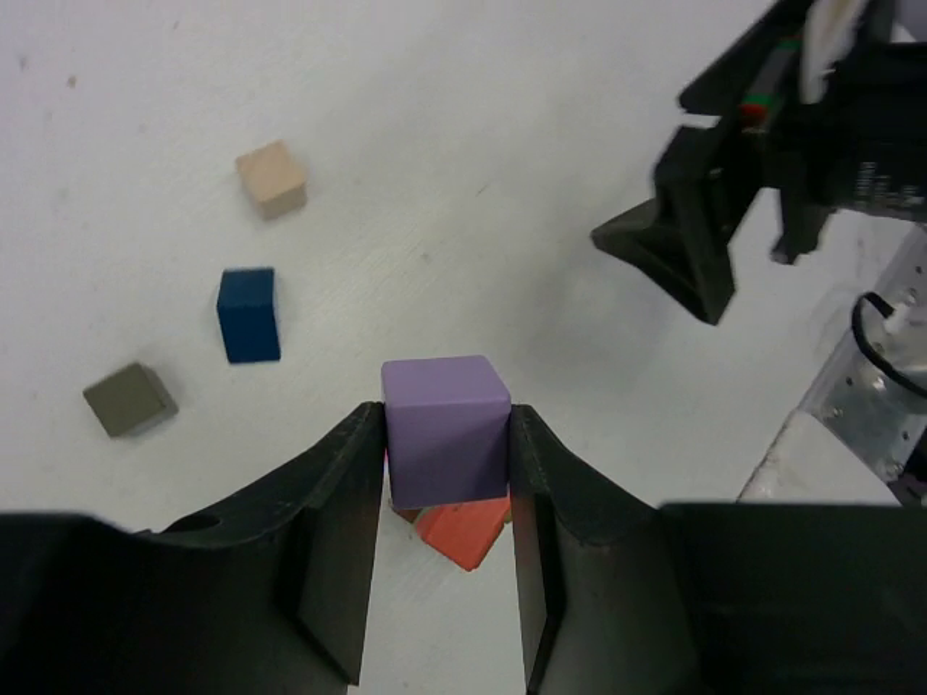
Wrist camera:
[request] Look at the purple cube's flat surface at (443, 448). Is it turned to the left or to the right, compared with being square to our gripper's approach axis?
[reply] to the right
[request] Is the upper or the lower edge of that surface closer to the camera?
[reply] the upper edge
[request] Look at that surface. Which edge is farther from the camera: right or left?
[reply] the right edge
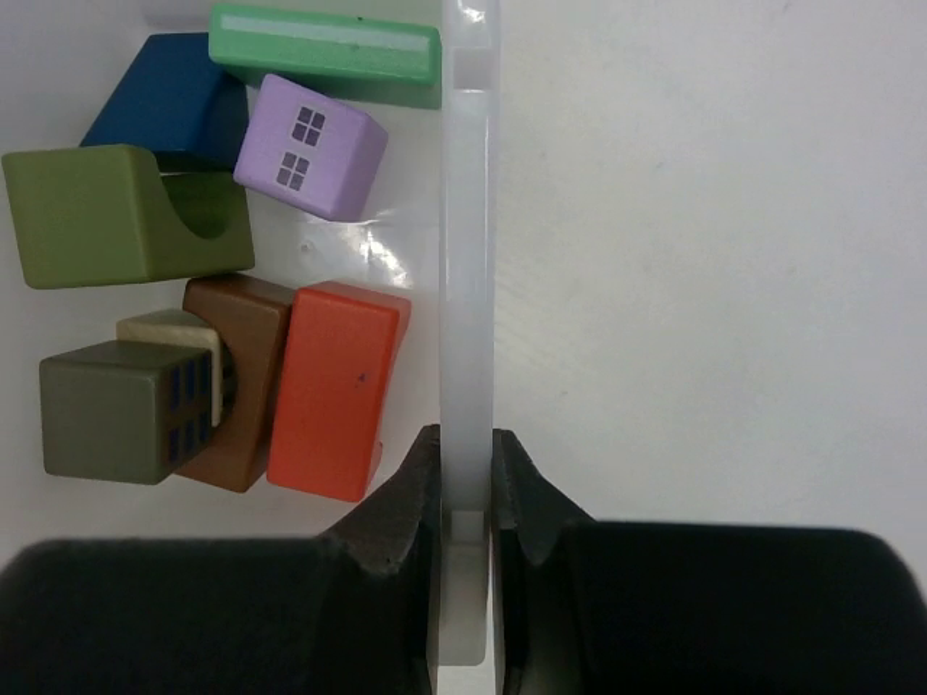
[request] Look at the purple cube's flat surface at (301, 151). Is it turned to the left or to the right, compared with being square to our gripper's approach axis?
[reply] to the right
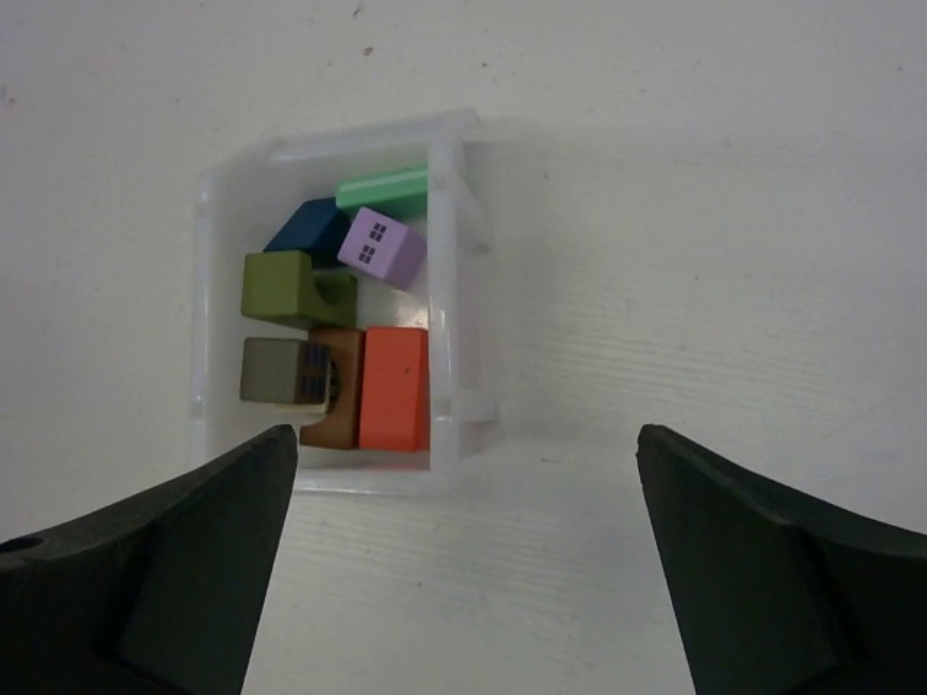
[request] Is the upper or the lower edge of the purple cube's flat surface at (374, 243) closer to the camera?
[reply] the lower edge
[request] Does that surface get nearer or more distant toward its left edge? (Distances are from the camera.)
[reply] more distant
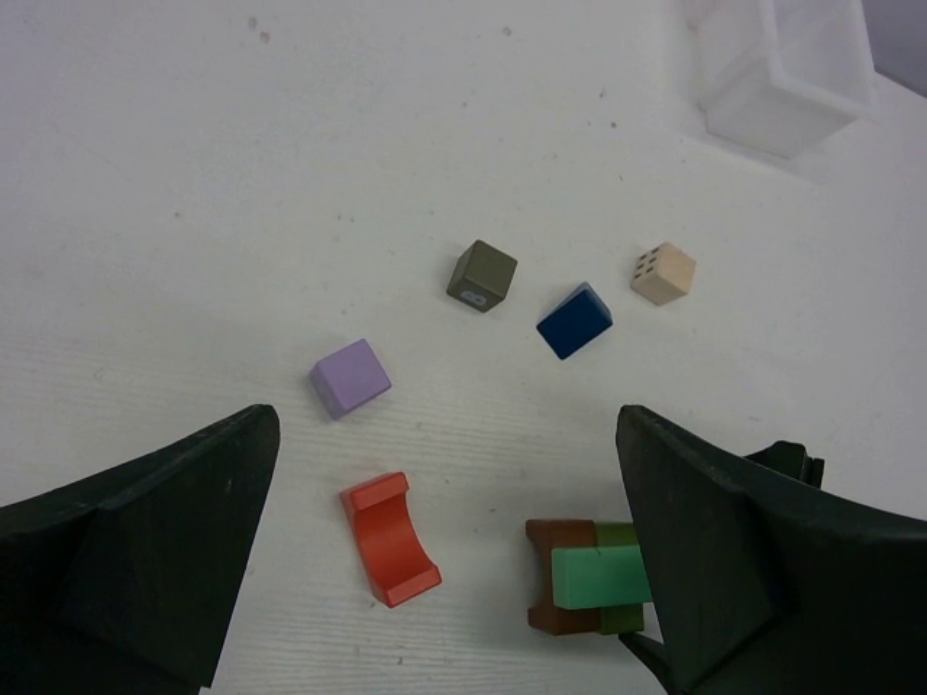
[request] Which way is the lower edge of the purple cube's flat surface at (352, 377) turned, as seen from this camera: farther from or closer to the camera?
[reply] closer to the camera
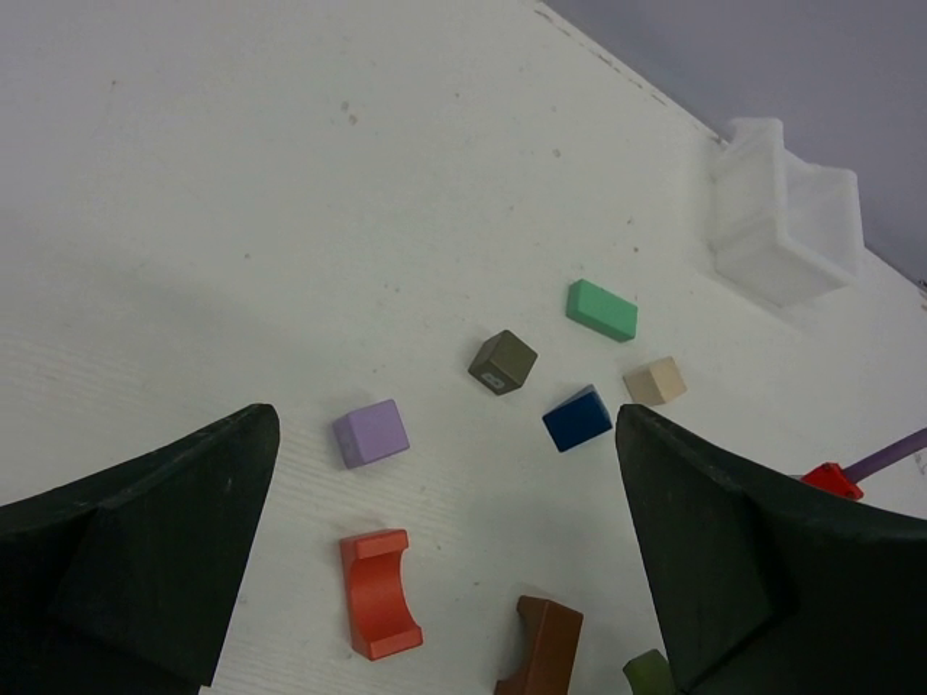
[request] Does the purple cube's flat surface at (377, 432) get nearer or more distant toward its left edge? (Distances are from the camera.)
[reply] nearer
